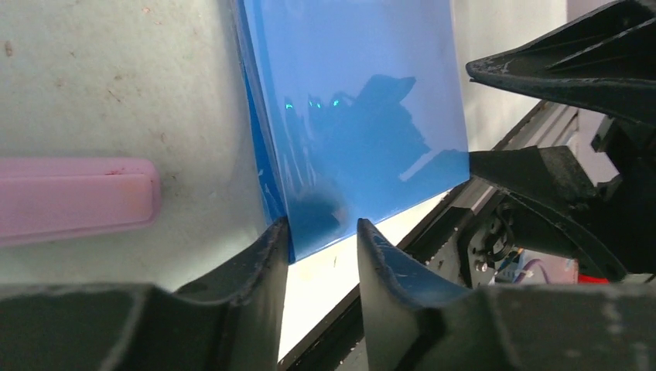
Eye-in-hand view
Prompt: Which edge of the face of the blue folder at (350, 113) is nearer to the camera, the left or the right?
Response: the left edge

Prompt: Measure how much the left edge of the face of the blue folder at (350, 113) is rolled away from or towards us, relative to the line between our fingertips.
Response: towards us by 39 degrees

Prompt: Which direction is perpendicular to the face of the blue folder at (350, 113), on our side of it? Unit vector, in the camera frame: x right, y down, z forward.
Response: x=0.62, y=0.01, z=-0.78

